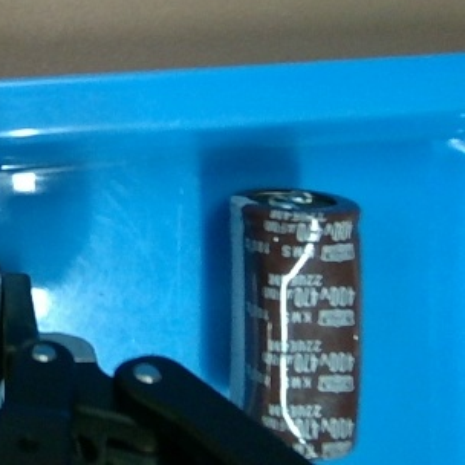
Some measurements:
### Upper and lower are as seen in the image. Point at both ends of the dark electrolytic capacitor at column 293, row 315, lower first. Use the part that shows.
column 303, row 457 and column 285, row 189

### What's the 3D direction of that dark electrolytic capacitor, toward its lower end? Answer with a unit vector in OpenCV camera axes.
x=0.03, y=0.97, z=0.23

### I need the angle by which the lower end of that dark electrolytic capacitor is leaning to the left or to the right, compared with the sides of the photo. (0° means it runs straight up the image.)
Right by 4 deg.

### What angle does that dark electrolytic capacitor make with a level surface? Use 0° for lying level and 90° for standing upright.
3 deg.

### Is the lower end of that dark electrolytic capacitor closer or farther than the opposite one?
Farther.

